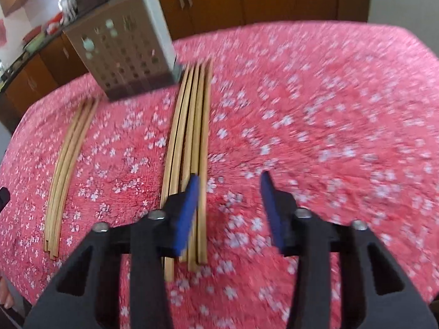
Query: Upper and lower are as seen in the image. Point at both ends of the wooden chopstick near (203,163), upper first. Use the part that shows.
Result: (209,60) and (202,264)
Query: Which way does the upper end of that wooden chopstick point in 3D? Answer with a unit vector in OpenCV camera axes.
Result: x=-0.01, y=-0.88, z=0.48
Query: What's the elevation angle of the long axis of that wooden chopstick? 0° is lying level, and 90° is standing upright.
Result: 0°
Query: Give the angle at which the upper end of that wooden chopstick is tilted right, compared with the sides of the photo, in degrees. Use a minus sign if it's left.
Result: 2
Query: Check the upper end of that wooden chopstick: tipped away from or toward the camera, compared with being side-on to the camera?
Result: Away from the camera
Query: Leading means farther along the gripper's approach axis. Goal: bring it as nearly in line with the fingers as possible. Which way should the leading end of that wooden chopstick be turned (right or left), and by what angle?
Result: Turn it 3° right
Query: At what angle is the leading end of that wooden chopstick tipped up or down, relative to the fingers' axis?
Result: 36° up
